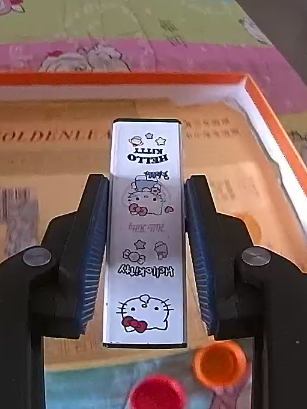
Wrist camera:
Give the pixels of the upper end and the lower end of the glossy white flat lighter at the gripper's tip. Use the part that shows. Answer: (147, 118) and (144, 349)
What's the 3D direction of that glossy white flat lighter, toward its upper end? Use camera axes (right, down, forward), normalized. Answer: x=0.01, y=-0.95, z=0.30
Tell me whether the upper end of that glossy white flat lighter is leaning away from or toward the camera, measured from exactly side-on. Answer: Away
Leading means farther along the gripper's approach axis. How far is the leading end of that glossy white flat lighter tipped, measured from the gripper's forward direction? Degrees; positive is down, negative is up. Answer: -40
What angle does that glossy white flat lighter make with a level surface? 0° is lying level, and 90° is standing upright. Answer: 15°
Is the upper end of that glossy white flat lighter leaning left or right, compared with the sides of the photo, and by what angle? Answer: Right by 1°
